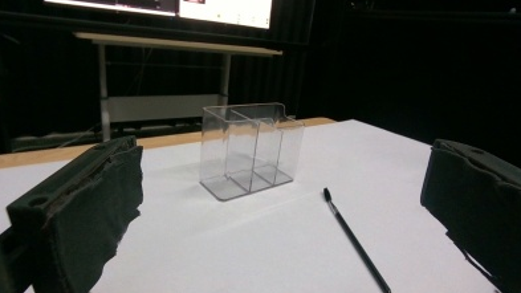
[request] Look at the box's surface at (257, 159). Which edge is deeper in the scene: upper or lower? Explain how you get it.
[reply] Normal (right, down, forward): x=0.61, y=0.38, z=-0.70
Result: Lower.
